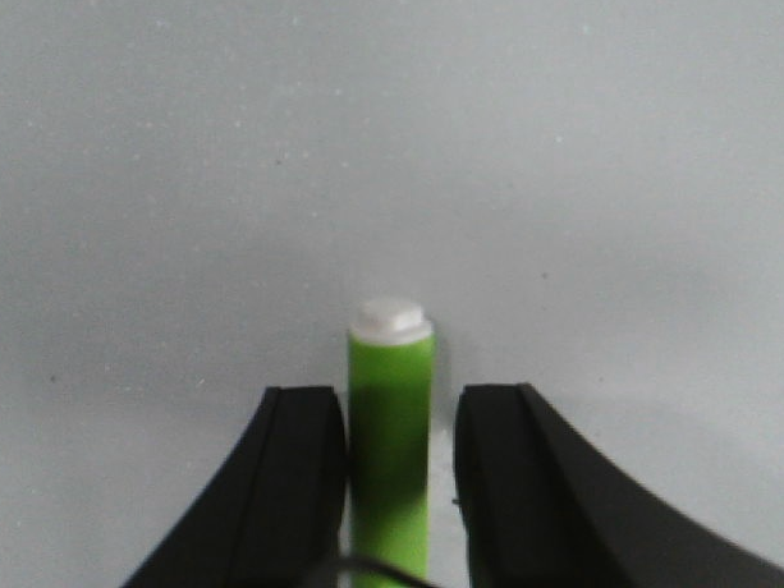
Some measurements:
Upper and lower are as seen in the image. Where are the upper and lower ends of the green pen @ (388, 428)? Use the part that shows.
(393, 298) and (383, 575)

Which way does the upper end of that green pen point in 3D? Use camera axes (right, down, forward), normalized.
[0.04, -0.97, -0.23]

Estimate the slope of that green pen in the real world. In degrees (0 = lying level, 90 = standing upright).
1 degree

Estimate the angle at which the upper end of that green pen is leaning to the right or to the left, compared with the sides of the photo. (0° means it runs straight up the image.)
2 degrees right

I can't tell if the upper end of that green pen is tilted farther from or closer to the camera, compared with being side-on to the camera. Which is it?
Closer

